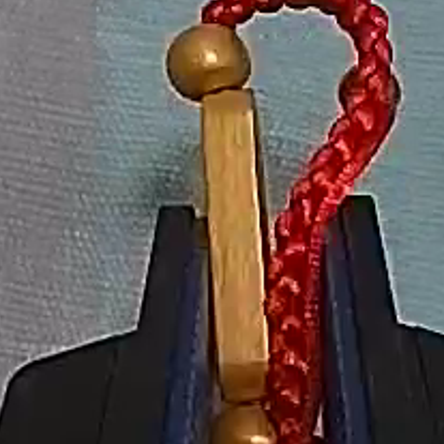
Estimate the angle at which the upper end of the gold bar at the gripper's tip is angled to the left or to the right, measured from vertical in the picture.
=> 3 deg left
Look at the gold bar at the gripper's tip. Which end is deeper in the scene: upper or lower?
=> upper
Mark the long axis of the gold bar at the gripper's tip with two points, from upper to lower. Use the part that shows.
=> (226,89) and (244,403)
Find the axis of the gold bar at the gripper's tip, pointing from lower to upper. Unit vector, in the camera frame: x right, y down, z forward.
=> (-0.04, -0.86, 0.51)
